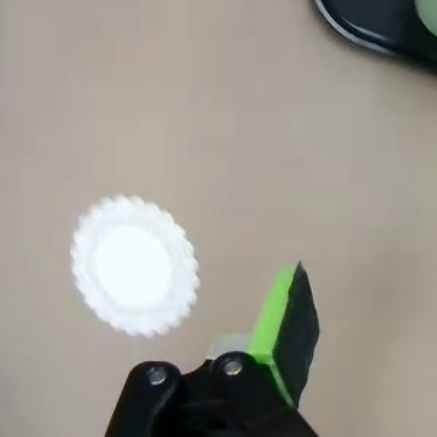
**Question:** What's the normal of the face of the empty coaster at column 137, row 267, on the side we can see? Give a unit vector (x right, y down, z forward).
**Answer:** [-0.04, 0.02, -1.00]

